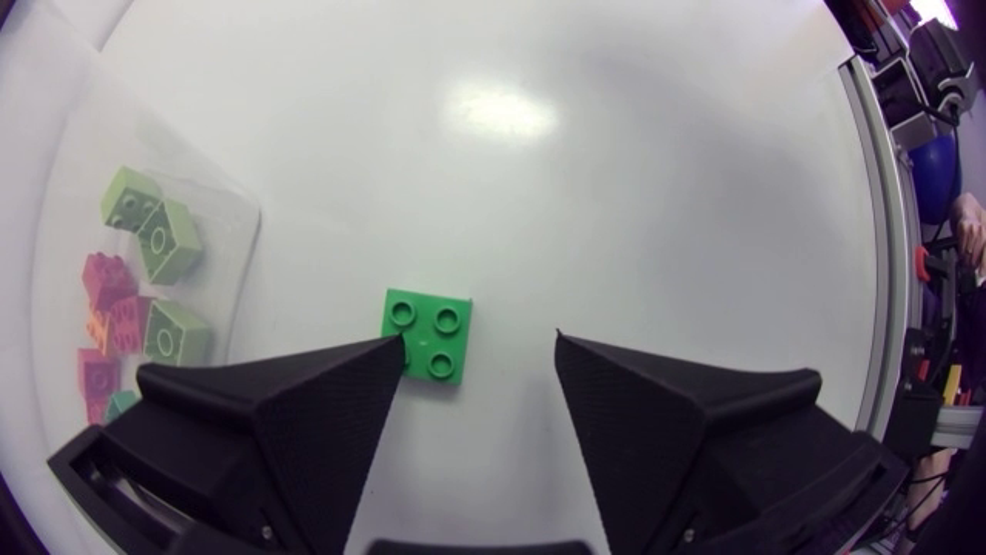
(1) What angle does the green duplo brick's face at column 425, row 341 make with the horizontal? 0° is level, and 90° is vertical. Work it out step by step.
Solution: Normal (right, down, forward): x=0.06, y=-0.04, z=-1.00
Up: x=0.05, y=-0.06, z=-1.00
Result: 2°
